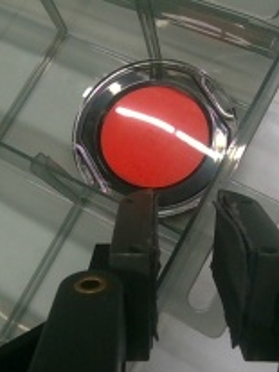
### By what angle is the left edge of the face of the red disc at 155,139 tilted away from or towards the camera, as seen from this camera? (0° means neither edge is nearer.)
6 deg away.

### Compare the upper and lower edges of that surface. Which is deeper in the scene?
Upper.

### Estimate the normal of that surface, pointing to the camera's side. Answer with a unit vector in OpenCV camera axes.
(-0.14, -0.27, -0.95)

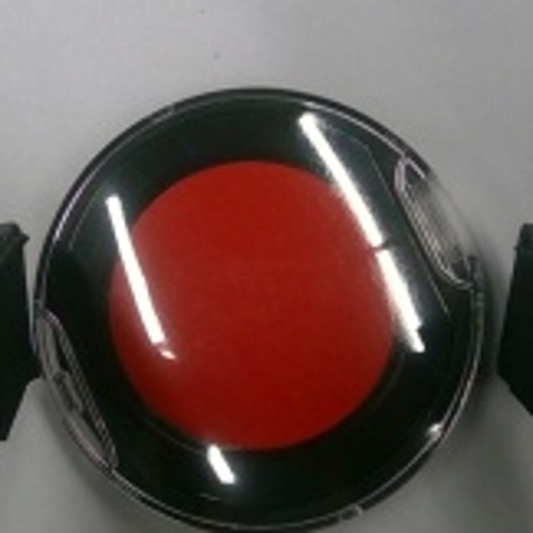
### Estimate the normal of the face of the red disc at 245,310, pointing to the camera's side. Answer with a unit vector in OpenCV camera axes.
(0.02, -0.05, -1.00)

